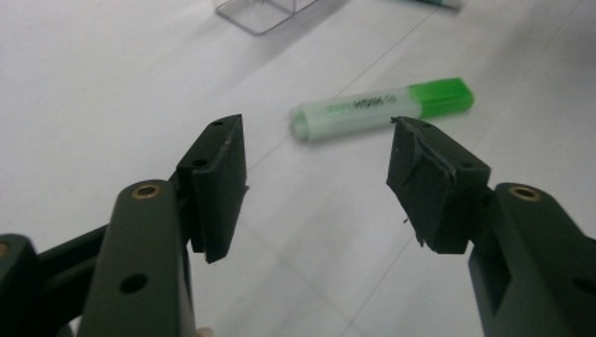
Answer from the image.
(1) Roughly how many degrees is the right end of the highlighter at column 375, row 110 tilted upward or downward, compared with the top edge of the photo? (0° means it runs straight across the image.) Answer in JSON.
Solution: {"direction": "up", "degrees": 11}
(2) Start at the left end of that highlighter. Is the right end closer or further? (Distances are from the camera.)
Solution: Further
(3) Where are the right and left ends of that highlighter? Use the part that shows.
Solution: column 473, row 90 and column 290, row 127
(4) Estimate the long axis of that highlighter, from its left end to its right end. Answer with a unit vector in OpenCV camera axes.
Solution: (0.96, -0.22, 0.15)
